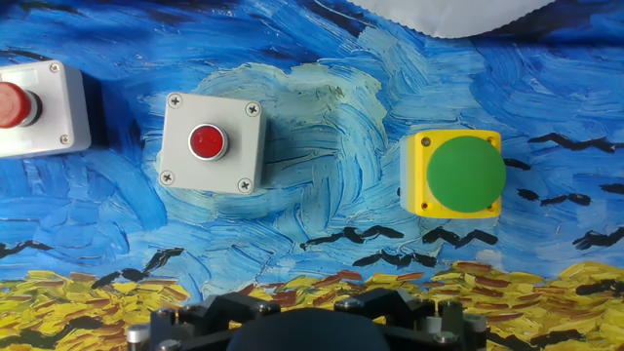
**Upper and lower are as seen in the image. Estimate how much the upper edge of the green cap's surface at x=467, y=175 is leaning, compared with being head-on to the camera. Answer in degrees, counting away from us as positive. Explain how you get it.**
Normal (right, down, forward): [-0.04, 0.00, -1.00]
Result: 0

